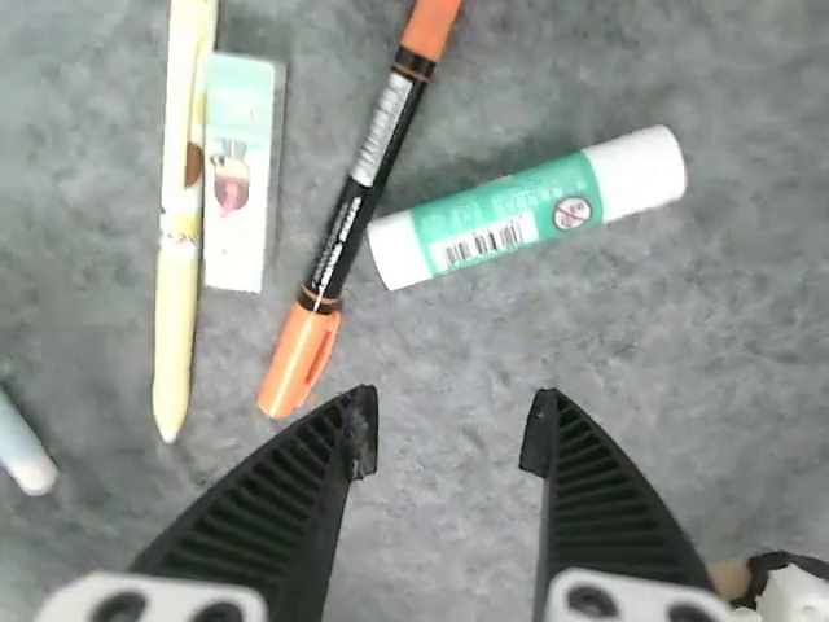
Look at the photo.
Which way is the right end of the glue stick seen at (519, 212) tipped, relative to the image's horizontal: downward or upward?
up
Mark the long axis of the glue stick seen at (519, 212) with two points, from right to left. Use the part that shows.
(683, 158) and (373, 259)
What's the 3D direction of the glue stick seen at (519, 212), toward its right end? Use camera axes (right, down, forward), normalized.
(0.95, -0.30, -0.14)
